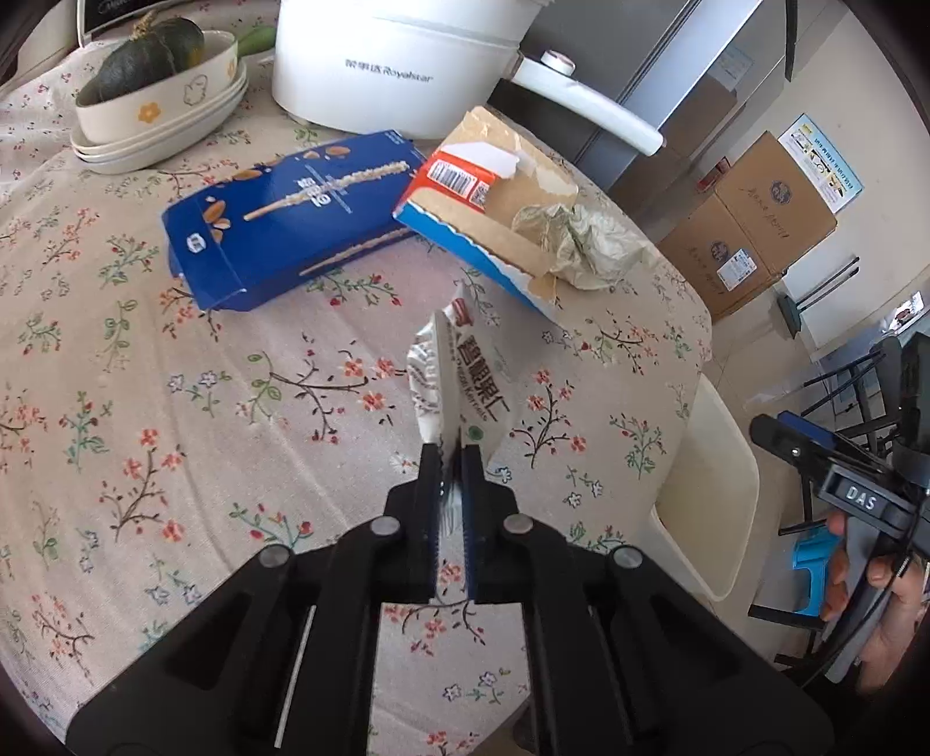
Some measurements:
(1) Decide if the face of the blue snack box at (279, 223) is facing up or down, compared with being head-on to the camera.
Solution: up
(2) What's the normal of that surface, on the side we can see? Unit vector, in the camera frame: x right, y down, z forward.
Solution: x=0.39, y=-0.36, z=-0.85
